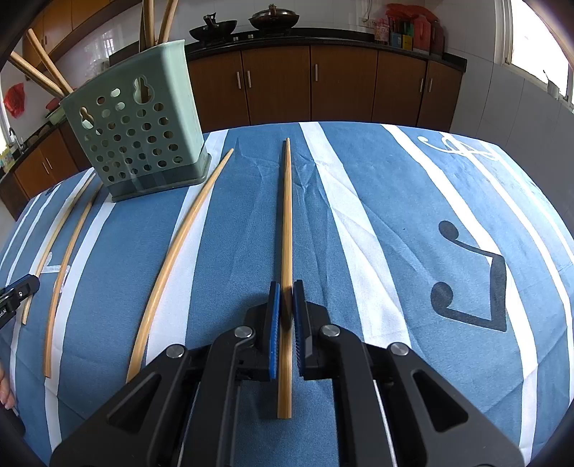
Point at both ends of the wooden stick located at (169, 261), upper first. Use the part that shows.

(231, 147) and (129, 382)

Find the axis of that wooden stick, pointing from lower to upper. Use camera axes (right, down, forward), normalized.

[0.11, -0.76, 0.64]

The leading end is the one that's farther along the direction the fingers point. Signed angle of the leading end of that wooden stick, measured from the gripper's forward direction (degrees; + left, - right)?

-8

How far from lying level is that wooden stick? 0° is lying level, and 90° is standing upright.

0°

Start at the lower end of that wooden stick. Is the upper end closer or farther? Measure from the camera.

farther

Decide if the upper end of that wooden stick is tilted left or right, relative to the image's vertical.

right

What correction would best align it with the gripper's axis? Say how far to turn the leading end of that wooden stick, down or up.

turn it down by 35°

